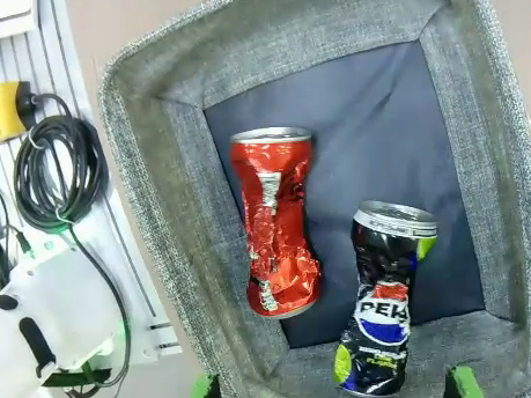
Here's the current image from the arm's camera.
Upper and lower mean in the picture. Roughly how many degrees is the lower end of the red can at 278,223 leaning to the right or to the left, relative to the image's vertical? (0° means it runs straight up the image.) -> 6 deg right
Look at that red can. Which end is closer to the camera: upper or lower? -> upper
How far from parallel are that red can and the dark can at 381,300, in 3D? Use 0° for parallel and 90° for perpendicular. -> 10 deg
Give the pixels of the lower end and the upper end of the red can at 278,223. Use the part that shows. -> 289,317 and 269,128
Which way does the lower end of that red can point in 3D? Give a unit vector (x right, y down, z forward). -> x=0.11, y=0.95, z=0.28
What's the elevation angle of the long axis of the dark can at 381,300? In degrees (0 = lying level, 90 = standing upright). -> 1 deg
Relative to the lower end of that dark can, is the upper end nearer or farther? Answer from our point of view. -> nearer
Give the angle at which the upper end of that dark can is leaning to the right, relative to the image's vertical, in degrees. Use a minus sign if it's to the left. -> 10
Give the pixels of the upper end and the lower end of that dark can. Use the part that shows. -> 397,204 and 364,396
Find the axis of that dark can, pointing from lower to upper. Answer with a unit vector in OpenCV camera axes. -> x=0.05, y=-0.97, z=-0.23
